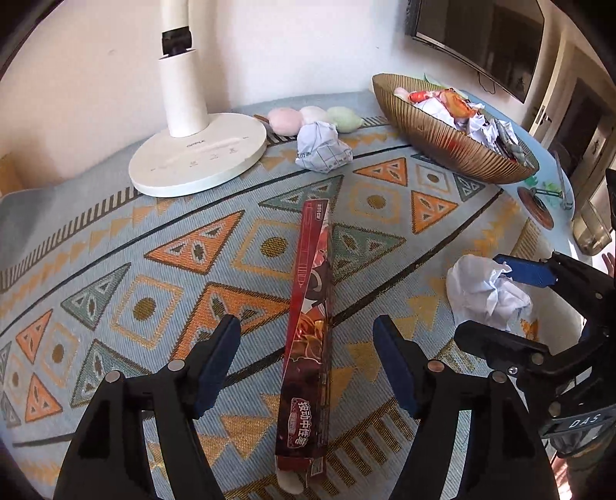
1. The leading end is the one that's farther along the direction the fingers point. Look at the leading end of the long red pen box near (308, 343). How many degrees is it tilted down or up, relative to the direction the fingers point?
Up by 42 degrees.
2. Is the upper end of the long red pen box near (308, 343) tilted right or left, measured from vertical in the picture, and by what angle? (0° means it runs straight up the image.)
Right by 4 degrees.
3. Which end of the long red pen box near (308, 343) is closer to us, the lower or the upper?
Lower.
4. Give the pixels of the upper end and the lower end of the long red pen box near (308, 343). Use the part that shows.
(317, 198) and (297, 483)
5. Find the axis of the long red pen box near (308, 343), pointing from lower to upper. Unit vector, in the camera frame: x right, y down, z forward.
x=0.06, y=-0.82, z=0.57
